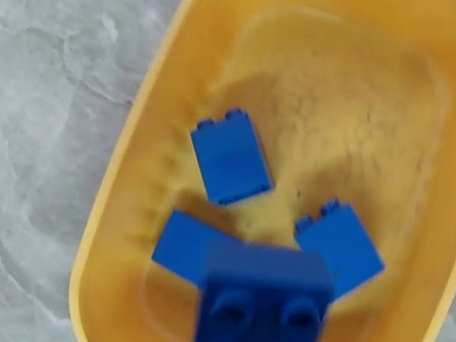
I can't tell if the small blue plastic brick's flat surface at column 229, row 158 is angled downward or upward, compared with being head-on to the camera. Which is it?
Upward.
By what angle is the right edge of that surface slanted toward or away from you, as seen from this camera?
12° toward me.
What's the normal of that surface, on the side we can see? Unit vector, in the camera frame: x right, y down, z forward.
x=-0.20, y=-0.14, z=-0.97
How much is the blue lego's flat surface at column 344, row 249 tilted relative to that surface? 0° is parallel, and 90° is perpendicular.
1°.
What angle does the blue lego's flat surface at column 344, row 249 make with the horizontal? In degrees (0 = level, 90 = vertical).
0°.
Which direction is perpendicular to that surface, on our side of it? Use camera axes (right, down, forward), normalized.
x=-0.18, y=-0.13, z=-0.97
